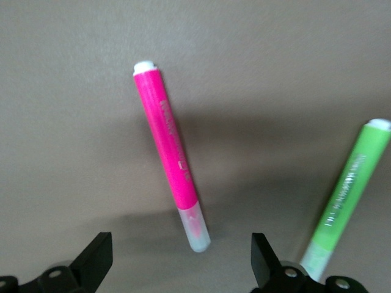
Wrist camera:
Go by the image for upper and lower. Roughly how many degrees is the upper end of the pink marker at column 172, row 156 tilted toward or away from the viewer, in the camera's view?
toward by 19°
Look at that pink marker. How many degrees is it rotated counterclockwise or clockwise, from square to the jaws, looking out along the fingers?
CCW by 14°
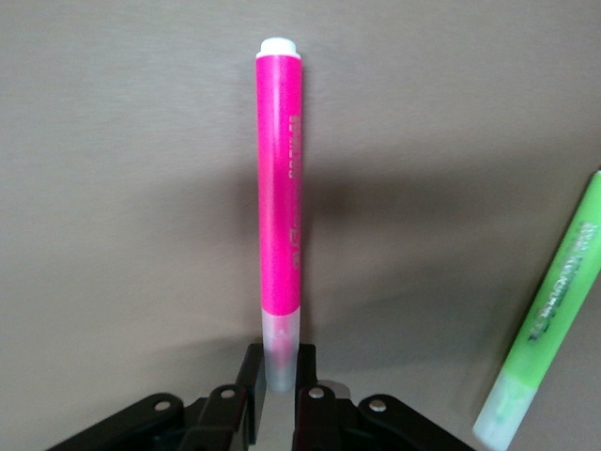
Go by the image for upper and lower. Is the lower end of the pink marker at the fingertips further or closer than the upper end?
further
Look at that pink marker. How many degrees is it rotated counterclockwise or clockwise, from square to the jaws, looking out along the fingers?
CW by 3°
